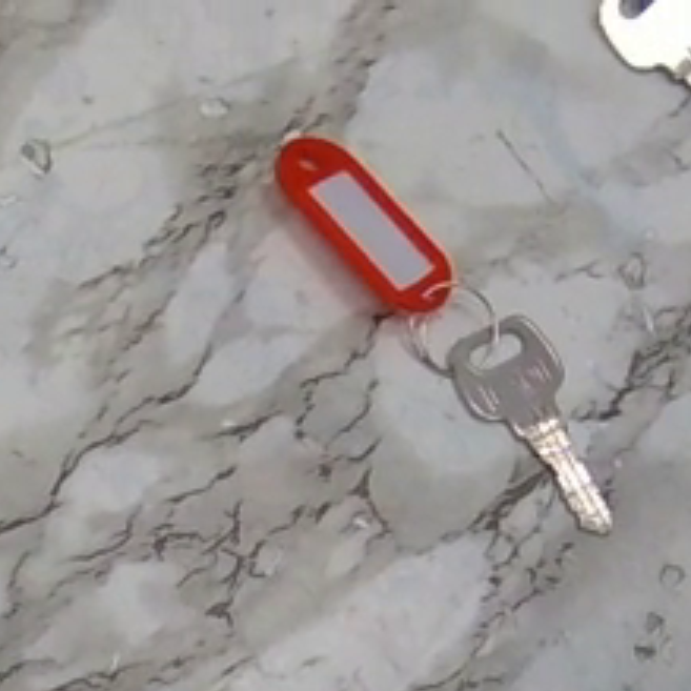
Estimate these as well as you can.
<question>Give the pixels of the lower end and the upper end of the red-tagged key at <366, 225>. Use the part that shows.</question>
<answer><443, 304> and <287, 144></answer>
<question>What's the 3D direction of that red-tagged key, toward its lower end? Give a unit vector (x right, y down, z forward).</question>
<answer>(0.70, 0.69, -0.16)</answer>
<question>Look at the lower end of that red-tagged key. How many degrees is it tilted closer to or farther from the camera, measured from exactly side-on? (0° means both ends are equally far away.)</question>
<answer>closer by 12°</answer>
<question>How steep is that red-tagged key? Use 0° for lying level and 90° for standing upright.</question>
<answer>2°</answer>
